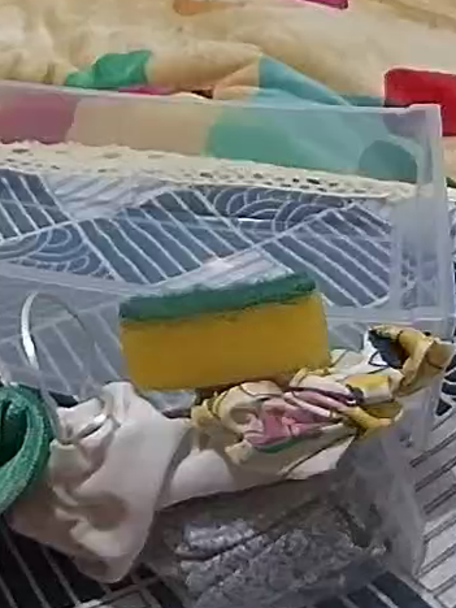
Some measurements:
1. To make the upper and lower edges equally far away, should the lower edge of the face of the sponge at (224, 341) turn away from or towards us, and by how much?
Turn it 14° towards us.
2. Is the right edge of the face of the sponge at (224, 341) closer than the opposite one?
Yes.
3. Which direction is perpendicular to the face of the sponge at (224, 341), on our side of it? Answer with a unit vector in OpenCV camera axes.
x=-0.15, y=0.19, z=-0.97
